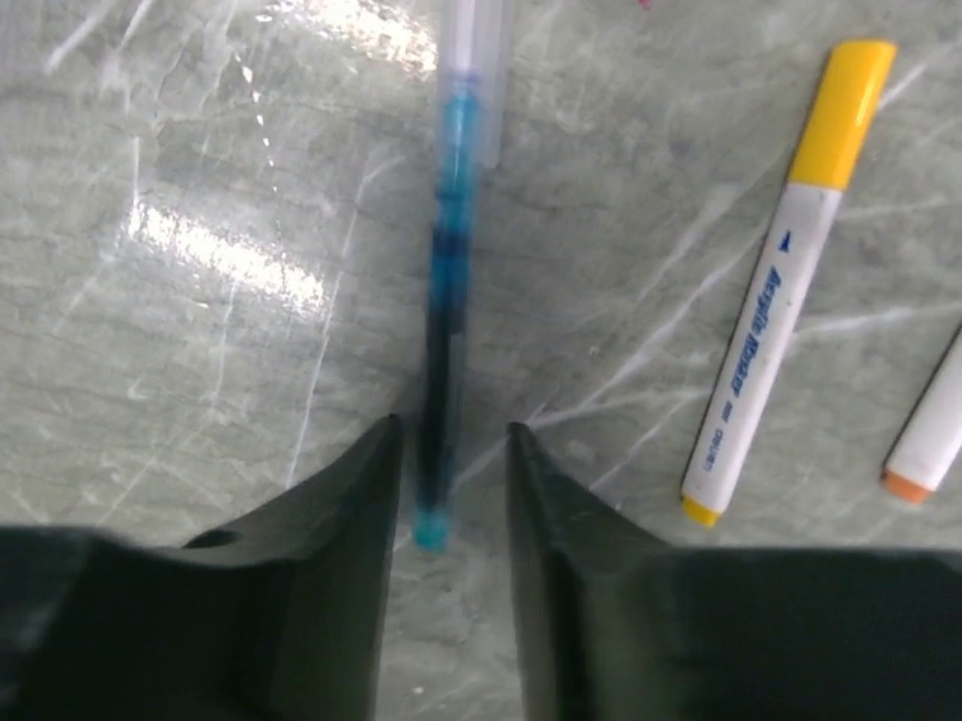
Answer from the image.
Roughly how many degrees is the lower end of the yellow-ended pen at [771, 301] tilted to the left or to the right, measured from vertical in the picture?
20 degrees to the left

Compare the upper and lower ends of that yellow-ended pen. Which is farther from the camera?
the lower end

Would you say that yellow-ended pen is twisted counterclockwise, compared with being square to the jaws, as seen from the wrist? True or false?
false

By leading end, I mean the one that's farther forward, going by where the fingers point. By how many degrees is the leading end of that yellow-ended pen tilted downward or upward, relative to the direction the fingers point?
60 degrees upward

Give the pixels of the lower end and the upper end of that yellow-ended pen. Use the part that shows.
[691, 519] and [867, 40]

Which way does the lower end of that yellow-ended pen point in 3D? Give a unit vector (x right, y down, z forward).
(-0.18, 0.92, 0.34)

